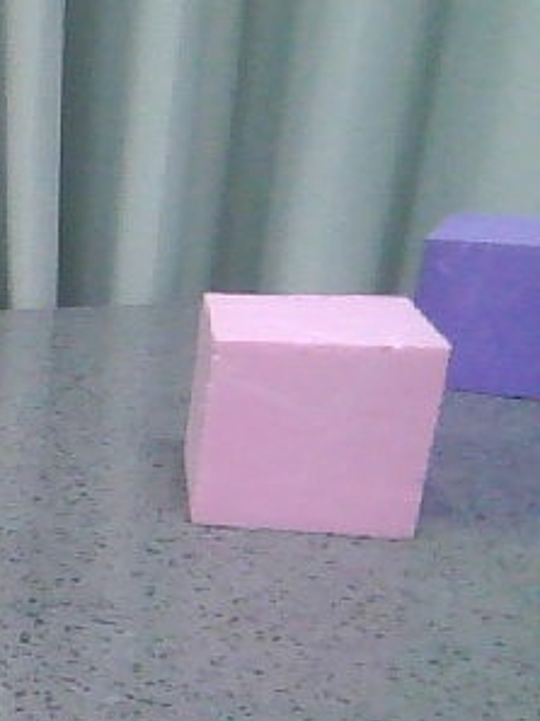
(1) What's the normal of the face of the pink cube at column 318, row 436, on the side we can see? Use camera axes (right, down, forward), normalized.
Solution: [0.07, 0.29, -0.95]
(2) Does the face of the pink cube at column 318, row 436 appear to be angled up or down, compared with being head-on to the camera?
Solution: Down.
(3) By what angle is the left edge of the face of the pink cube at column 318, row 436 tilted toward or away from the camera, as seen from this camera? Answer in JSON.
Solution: {"direction": "toward", "degrees": 6}
